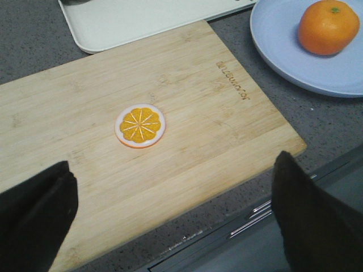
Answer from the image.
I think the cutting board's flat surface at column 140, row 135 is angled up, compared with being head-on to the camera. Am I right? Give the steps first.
Normal (right, down, forward): (0.03, -0.48, -0.88)
Result: Yes.

